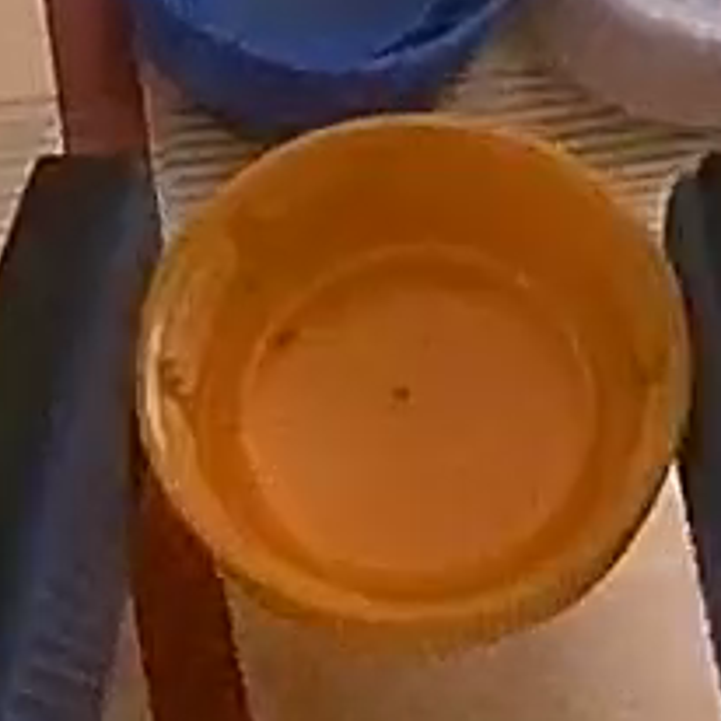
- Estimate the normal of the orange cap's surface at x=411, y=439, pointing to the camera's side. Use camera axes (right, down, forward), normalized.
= [-0.08, -0.12, -0.99]
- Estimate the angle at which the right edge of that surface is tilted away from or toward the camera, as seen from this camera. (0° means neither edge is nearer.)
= 3° toward
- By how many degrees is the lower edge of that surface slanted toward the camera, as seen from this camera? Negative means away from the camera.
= 5
